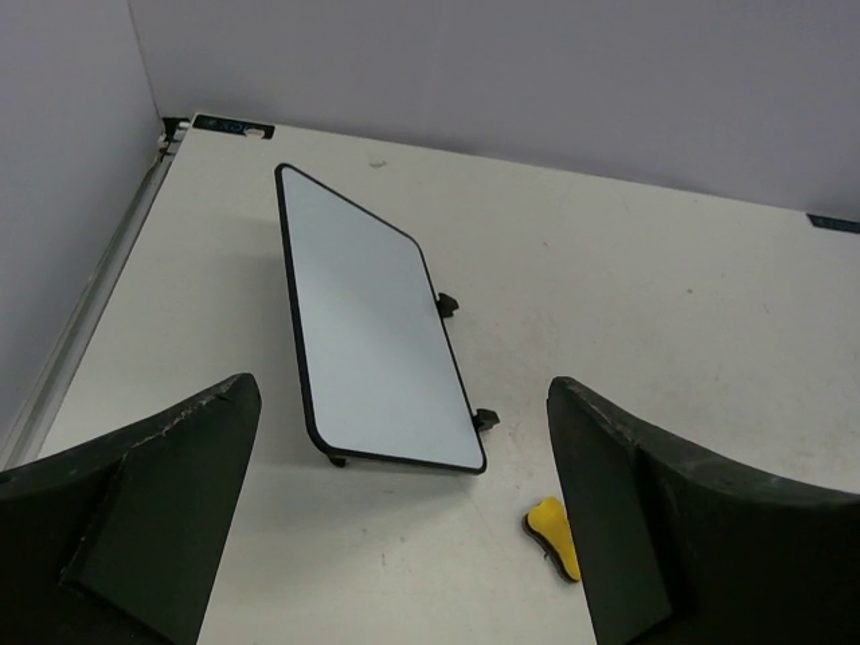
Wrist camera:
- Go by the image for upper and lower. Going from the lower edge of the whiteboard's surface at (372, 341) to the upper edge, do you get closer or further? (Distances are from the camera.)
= further
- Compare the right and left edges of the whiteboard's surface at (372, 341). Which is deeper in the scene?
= right
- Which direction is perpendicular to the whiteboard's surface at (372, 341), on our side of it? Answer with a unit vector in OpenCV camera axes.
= x=0.74, y=-0.51, z=-0.45
